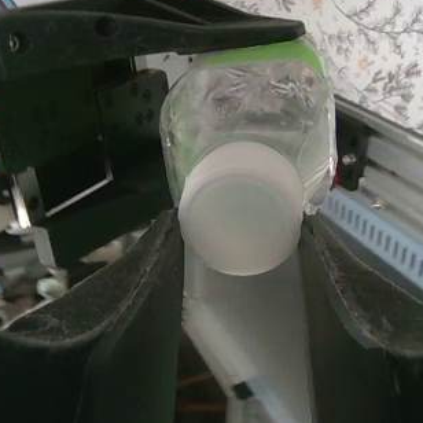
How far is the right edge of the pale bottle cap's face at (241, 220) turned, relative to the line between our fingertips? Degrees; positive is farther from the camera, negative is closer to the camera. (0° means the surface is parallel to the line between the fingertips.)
-2
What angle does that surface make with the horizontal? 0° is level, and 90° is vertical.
58 deg
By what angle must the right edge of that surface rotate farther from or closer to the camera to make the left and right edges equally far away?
Turn it 4 deg farther from the camera
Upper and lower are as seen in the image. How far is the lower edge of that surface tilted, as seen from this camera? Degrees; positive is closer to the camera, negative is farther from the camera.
-20
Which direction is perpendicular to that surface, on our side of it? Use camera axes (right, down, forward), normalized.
(-0.11, 0.32, -0.94)
